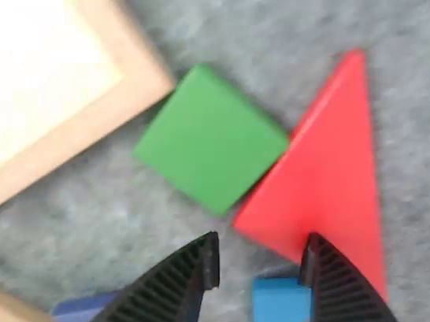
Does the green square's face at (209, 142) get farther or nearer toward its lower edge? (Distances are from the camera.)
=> Farther.
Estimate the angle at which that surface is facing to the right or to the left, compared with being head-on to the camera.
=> 11 degrees left.
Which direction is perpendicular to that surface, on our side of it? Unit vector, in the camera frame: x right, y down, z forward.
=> [-0.16, 0.38, -0.91]
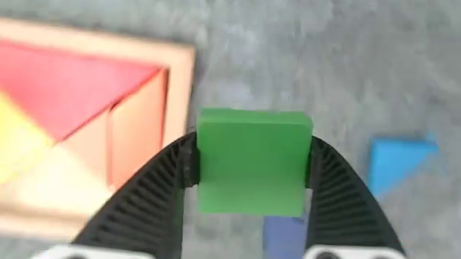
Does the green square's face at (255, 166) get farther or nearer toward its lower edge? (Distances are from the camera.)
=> Farther.
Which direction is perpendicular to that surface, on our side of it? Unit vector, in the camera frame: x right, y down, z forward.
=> [-0.02, 0.49, -0.87]
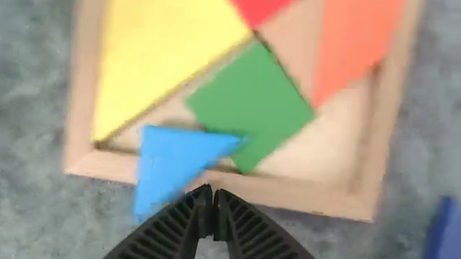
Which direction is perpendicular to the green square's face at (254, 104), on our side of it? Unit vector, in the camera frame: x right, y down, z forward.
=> [0.07, 0.09, -0.99]
